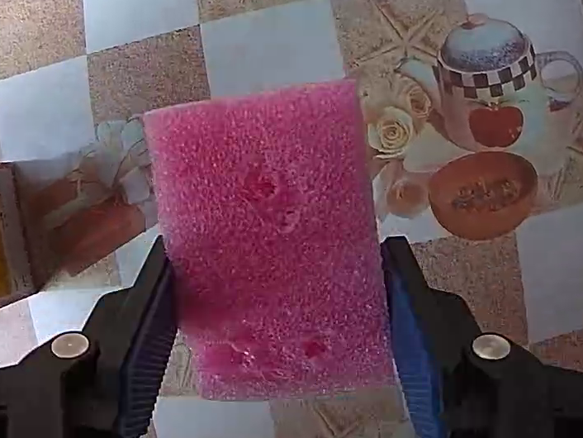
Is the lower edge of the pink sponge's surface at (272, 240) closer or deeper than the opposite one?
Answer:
Deeper
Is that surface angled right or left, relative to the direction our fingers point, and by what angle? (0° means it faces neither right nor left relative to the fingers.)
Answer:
Left by 6°
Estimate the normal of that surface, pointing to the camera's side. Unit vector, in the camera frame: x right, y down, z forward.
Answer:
x=-0.07, y=0.16, z=-0.98
